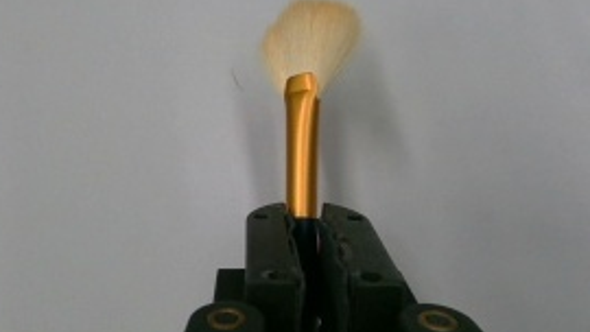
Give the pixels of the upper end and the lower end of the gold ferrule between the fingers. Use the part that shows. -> (x=304, y=73) and (x=303, y=217)
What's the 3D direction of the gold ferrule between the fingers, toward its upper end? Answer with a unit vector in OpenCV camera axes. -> x=0.01, y=-1.00, z=-0.09
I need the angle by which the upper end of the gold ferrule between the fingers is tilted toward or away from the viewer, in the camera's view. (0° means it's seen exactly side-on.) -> toward the viewer by 3 degrees
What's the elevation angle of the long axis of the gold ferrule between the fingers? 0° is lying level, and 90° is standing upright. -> 30 degrees
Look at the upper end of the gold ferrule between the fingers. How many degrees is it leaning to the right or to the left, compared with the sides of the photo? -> to the right by 1 degree
